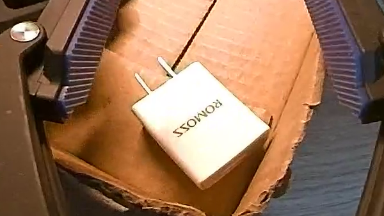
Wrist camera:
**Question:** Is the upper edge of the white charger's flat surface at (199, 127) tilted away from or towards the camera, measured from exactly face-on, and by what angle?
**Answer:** 16° away

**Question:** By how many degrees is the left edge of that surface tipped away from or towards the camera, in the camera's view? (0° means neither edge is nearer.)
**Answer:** 4° away

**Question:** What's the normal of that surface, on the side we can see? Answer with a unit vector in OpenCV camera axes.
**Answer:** [-0.08, -0.33, -0.94]

